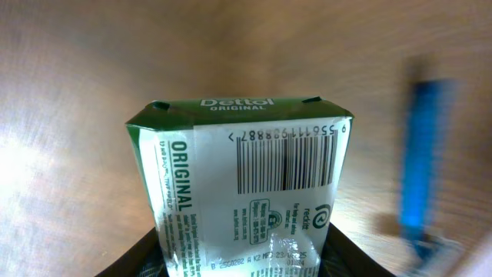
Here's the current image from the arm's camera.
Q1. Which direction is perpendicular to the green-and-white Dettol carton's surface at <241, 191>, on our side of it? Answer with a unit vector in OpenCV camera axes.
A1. [0.12, 0.34, -0.93]

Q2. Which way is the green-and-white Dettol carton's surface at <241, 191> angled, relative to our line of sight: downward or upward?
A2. Down

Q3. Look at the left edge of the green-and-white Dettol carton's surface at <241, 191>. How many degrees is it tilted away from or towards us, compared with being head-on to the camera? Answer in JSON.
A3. {"direction": "towards", "degrees": 7}

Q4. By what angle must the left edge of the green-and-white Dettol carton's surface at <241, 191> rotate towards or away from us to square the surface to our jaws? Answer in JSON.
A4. {"turn": "away", "degrees": 7}

